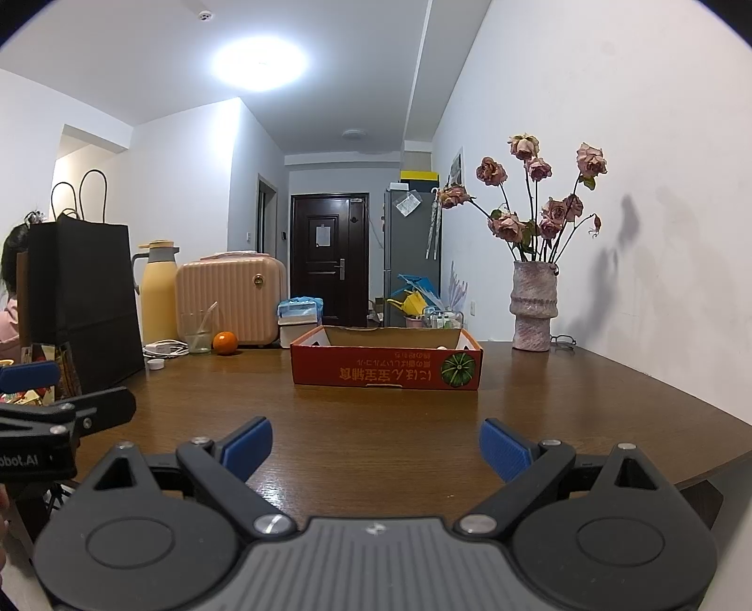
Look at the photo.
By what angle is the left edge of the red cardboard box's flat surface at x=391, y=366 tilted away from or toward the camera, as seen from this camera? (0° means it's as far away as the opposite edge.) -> Away by 3°
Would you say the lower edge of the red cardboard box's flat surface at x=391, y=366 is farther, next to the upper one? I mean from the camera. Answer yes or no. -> Yes
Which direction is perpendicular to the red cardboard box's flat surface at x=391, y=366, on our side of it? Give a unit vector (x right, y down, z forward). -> x=-0.10, y=0.14, z=-0.99
